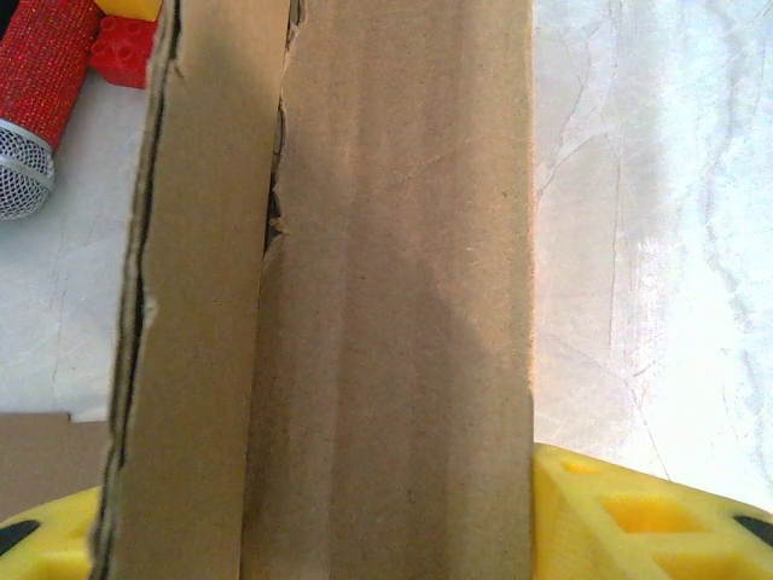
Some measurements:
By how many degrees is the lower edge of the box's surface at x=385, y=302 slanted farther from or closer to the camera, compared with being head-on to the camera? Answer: Closer to the camera by 7°.
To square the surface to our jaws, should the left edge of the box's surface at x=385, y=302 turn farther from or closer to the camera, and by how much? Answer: Turn it closer to the camera by 2°.
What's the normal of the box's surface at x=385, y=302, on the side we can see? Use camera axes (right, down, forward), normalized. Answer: x=-0.03, y=-0.15, z=-0.99
